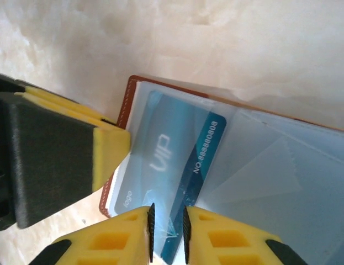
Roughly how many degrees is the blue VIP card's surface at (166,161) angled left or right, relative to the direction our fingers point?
38 degrees left
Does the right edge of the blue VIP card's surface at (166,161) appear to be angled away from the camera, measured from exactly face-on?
No
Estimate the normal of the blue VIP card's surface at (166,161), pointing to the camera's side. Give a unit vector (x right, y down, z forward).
[-0.57, 0.04, -0.82]
